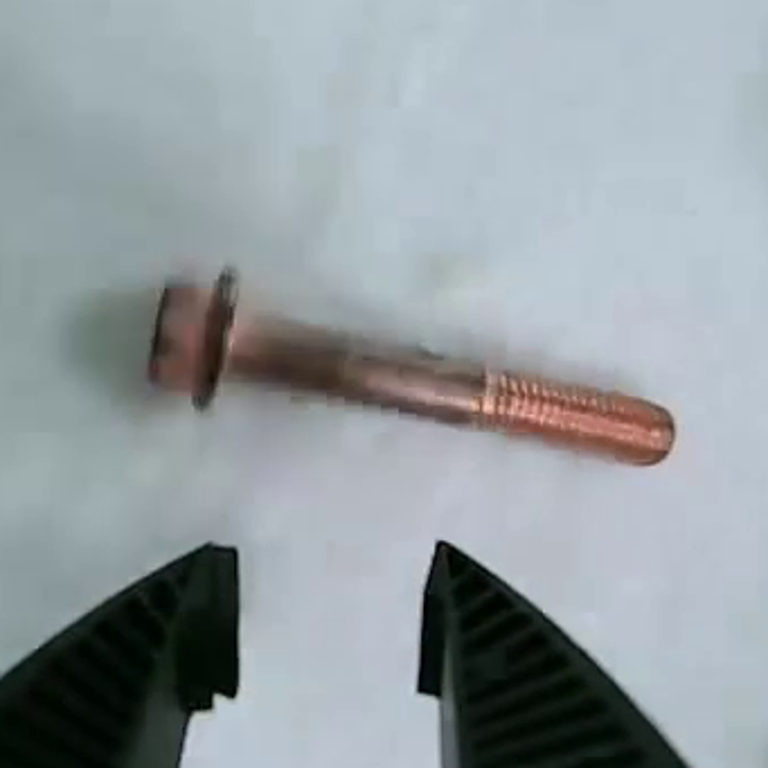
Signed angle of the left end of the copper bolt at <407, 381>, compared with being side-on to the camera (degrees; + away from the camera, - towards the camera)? -11
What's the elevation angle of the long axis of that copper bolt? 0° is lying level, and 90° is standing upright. 0°.
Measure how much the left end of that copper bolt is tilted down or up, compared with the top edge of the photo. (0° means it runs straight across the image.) 12° up.
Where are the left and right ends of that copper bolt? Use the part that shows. <155, 326> and <673, 438>
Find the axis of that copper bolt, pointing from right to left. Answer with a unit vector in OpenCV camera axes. (-0.97, -0.21, -0.16)
